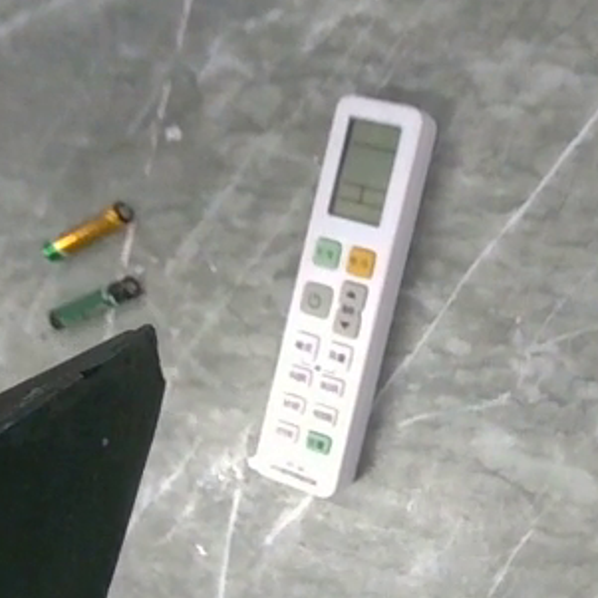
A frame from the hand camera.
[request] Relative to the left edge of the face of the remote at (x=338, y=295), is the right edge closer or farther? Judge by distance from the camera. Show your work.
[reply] Normal (right, down, forward): [-0.46, 0.03, -0.89]
Result: Closer.
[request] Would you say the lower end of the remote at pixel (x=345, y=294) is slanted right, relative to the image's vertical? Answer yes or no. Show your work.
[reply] Ends: lower (x=301, y=493); upper (x=388, y=101)
Result: No.
